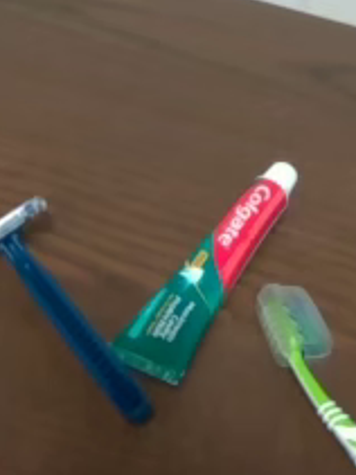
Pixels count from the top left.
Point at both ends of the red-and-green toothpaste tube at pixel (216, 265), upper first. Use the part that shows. (289, 165) and (137, 372)
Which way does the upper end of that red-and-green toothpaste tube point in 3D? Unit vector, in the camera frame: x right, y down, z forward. x=0.51, y=-0.62, z=0.59
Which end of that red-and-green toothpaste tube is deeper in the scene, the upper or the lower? the upper end
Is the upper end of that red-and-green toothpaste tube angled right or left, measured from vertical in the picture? right
